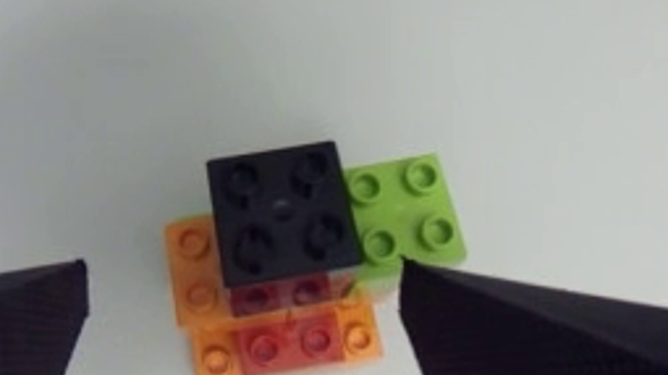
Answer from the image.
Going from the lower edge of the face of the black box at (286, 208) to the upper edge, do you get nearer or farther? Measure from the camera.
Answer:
Farther.
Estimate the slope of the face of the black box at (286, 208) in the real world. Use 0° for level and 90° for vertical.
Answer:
3 degrees.
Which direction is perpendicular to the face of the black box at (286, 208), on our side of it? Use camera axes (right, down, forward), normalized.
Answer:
(0.08, -0.35, -0.93)
